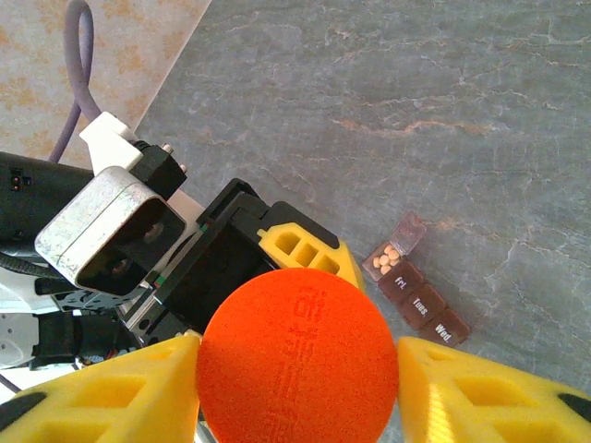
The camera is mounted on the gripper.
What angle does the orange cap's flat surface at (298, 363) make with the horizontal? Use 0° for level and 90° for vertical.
34°
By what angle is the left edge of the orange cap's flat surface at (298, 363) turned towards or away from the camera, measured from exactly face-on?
towards by 3°
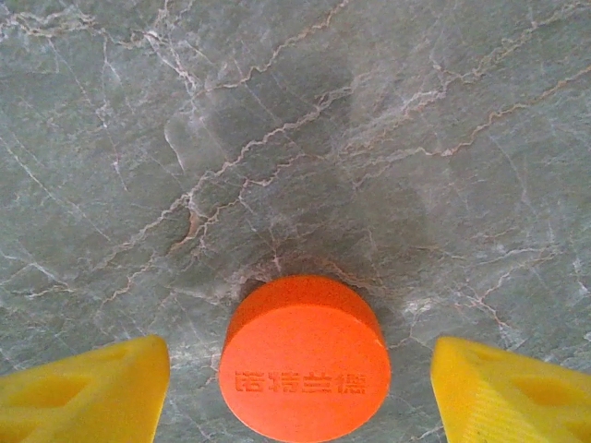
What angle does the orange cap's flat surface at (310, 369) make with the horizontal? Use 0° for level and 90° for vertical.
3°
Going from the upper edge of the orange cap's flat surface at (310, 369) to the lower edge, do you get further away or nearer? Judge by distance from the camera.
further away
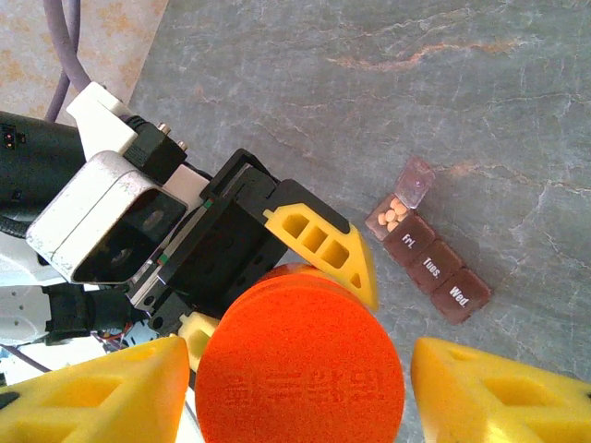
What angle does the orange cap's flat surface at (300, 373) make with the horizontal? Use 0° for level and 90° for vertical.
39°
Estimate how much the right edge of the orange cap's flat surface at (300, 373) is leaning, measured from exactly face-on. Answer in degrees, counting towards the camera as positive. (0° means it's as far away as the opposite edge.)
-3
